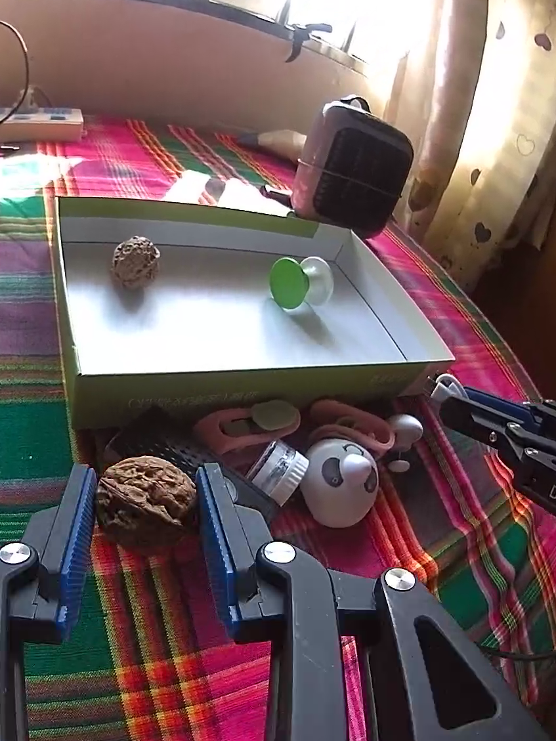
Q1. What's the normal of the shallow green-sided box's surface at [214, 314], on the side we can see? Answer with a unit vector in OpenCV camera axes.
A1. [0.43, -0.63, -0.65]

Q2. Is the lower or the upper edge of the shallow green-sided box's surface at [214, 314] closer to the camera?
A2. the lower edge

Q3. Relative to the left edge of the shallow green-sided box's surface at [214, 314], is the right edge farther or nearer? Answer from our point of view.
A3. farther

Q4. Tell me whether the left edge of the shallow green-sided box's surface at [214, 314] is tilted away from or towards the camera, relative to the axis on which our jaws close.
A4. towards the camera

